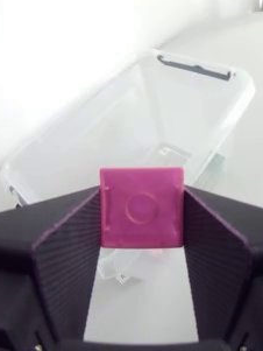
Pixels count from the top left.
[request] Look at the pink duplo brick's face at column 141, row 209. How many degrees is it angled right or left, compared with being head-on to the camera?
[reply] 1° left
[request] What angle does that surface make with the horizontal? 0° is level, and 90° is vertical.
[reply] 40°
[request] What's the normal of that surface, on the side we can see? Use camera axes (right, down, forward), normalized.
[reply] x=-0.05, y=0.05, z=-1.00
